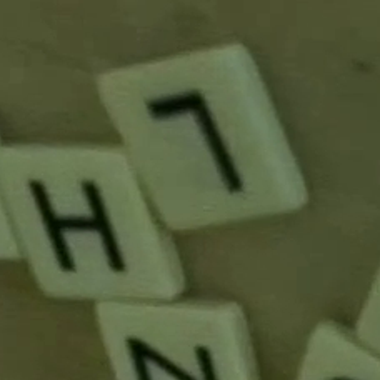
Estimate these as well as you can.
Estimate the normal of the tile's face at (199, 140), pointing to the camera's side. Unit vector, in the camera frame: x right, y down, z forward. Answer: x=-0.50, y=0.29, z=-0.81
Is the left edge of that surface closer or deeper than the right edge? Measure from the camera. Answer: deeper
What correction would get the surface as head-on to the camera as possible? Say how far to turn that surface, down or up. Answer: turn it up by 17°
